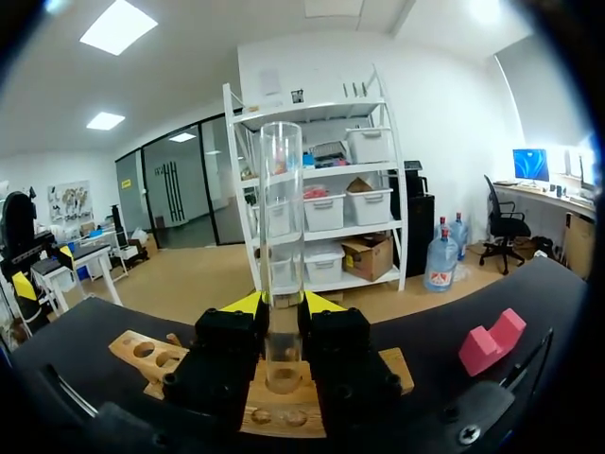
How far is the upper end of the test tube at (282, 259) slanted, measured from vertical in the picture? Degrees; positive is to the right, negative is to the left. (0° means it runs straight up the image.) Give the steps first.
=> Ends: upper (281, 122); lower (285, 393)
Result: -1
